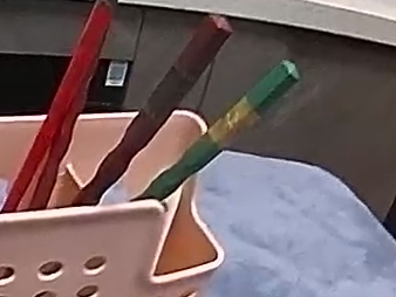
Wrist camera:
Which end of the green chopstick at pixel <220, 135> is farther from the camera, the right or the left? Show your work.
Ends: right <296, 66>; left <141, 203>
Axis, left to right (right, down, forward): [0.73, -0.60, -0.32]
Result: the left end
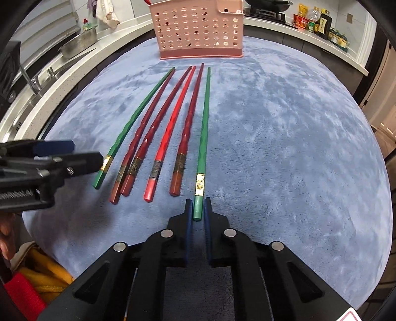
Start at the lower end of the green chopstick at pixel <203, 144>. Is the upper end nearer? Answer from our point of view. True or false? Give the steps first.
Ends: upper <209, 67>; lower <197, 221>
Axis, lower to upper (right, down, forward): [0.08, -0.86, 0.50]
Result: false
